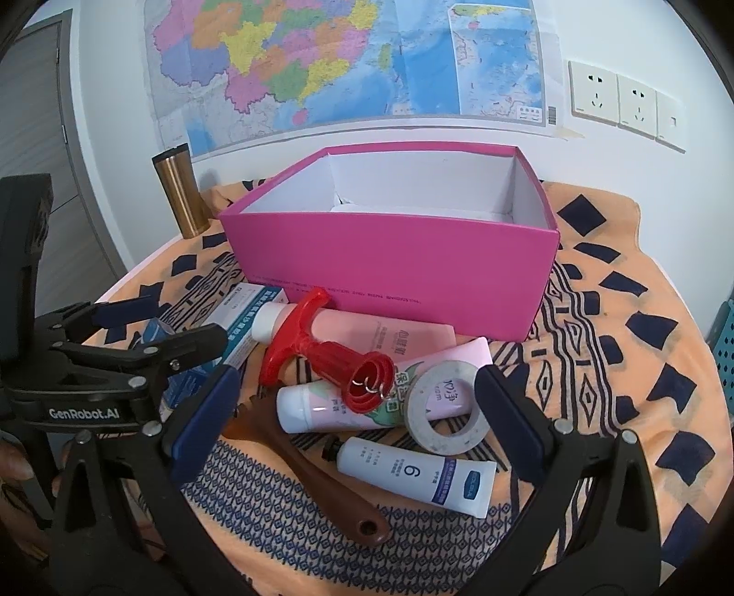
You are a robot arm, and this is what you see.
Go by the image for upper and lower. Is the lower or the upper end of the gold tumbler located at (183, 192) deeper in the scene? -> Lower
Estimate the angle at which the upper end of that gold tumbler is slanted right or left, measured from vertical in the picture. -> 21° left
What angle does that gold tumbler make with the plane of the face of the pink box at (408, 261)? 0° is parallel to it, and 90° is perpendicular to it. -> 1°
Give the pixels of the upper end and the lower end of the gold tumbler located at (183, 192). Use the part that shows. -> (168, 149) and (200, 234)
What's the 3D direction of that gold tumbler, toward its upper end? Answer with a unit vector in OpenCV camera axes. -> (-0.09, -0.72, -0.69)
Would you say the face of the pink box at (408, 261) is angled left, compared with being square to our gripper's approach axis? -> Yes
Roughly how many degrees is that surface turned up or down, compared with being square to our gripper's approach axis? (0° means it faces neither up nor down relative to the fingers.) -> 29° down
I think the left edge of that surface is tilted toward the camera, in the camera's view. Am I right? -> No
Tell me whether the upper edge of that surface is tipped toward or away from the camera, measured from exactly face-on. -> Toward
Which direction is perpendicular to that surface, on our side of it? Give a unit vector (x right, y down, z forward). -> (-0.35, 0.66, -0.67)
